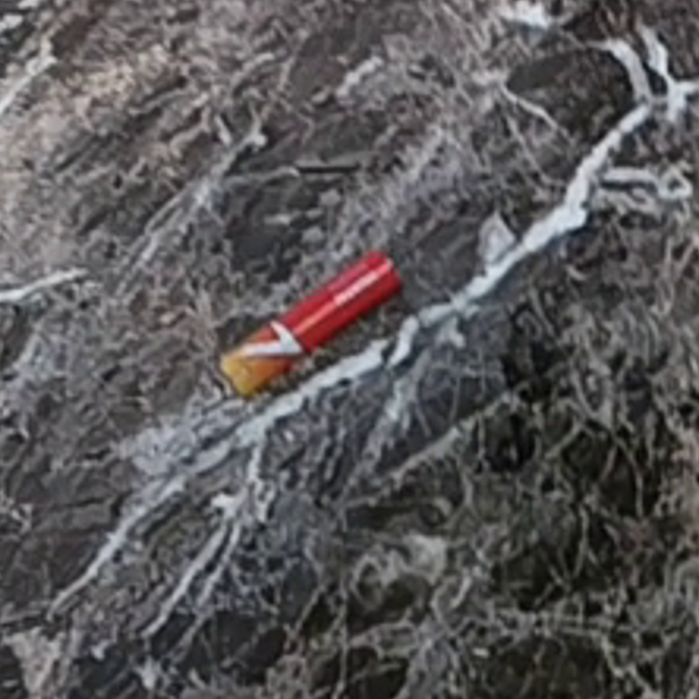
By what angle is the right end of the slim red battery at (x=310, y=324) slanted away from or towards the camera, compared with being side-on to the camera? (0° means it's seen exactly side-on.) 3 deg away from the camera
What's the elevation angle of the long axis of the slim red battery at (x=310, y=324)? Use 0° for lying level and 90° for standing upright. 1 deg
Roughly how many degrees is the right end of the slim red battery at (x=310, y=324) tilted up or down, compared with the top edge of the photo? 36 deg up
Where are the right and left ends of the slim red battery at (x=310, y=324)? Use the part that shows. (x=392, y=266) and (x=230, y=383)
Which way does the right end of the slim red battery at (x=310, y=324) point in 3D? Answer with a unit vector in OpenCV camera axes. x=0.81, y=-0.58, z=0.07
